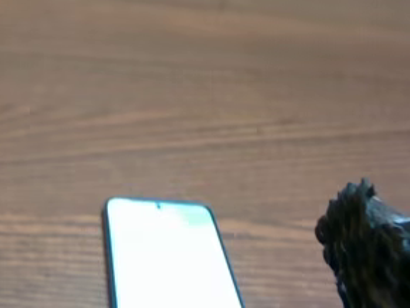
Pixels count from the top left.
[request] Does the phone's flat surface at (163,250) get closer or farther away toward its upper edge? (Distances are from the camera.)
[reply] farther away
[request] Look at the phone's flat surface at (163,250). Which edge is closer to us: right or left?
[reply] left
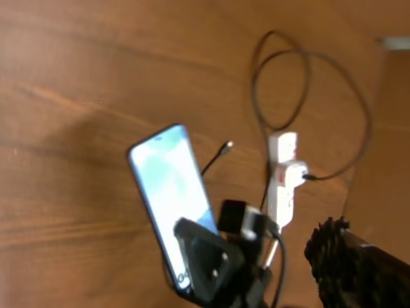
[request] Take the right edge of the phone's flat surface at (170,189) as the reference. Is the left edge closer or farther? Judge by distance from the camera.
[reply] closer
